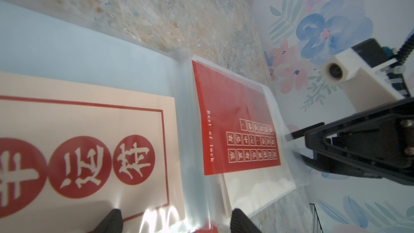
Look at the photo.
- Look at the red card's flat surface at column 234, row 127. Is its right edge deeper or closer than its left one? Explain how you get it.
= Normal (right, down, forward): (0.73, -0.29, -0.61)
Result: Deeper
